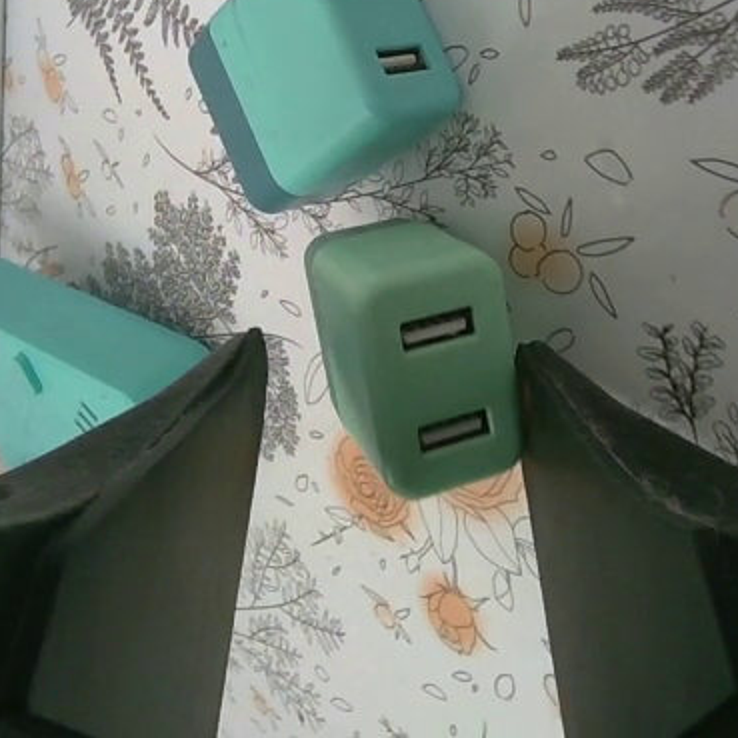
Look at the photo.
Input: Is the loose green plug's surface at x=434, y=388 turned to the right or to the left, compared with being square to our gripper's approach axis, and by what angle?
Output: to the right by 16°
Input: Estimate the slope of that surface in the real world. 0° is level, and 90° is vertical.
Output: 58°
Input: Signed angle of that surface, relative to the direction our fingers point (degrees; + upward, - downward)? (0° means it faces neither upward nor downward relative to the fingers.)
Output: 40
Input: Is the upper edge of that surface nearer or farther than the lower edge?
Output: nearer
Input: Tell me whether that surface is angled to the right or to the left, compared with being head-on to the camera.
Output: to the right
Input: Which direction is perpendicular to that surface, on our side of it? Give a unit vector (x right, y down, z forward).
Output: (0.18, 0.31, -0.93)
